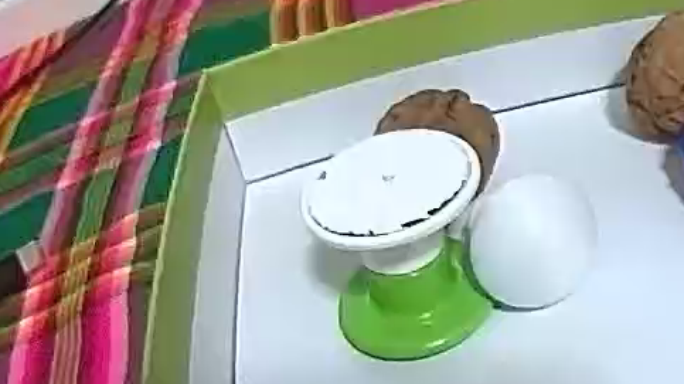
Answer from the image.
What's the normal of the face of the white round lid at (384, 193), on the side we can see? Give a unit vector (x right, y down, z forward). [-0.23, -0.78, -0.58]
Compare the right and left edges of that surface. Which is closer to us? right
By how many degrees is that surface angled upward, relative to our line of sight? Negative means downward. 53
